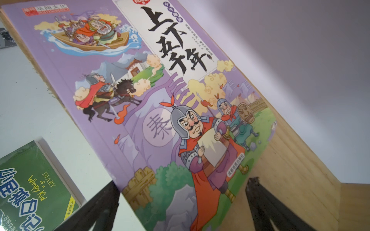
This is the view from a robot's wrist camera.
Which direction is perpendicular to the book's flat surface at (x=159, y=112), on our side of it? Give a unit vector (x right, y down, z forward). [0.32, -0.36, -0.88]
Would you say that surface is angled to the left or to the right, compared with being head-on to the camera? right
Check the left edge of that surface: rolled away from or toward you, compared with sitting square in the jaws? toward
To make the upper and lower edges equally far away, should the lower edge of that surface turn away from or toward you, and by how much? turn it 22° away from me
